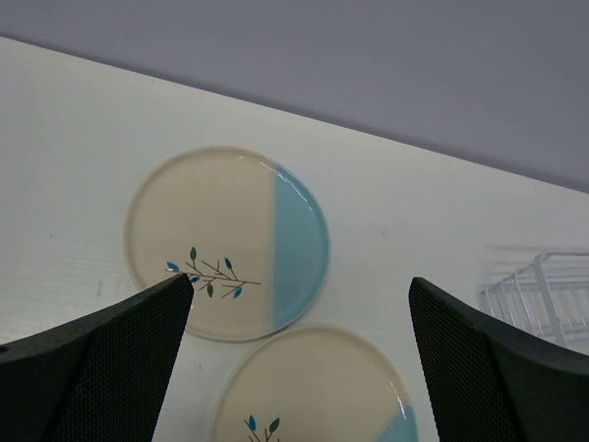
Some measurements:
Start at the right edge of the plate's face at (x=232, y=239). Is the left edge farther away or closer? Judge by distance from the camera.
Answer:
Closer
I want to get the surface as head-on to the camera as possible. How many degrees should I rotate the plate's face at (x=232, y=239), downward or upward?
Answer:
Turn it 20 deg downward
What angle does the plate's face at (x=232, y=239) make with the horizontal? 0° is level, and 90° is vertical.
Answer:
1 deg
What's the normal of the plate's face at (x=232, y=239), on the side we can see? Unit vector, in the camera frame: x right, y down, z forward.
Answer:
x=0.30, y=-0.38, z=-0.87
